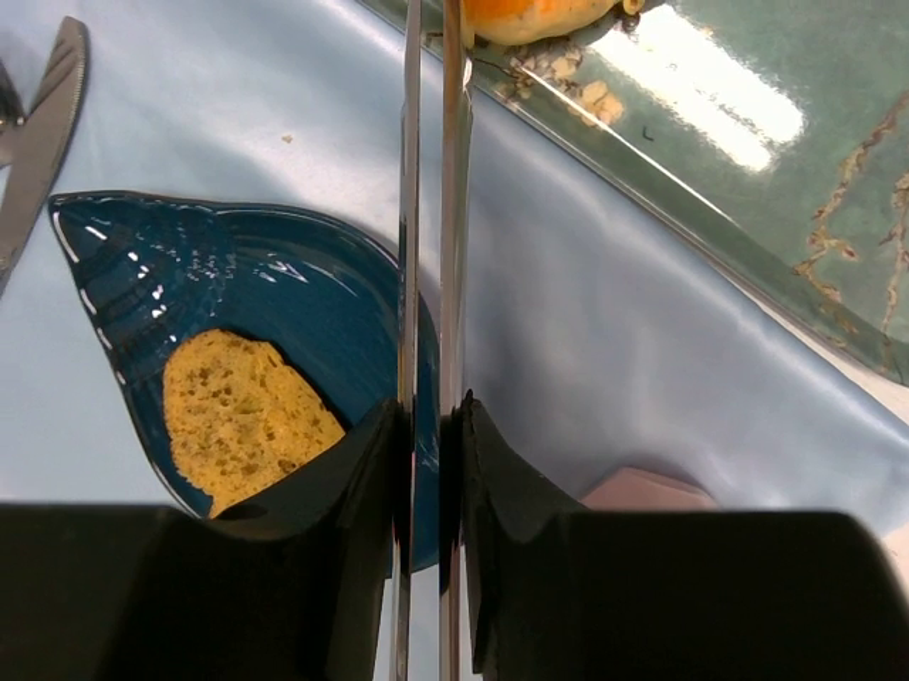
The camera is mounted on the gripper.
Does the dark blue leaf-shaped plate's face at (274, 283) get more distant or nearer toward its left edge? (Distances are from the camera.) more distant
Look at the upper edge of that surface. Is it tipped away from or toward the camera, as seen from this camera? toward
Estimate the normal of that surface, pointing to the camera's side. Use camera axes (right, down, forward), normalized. (-0.26, 0.47, -0.84)
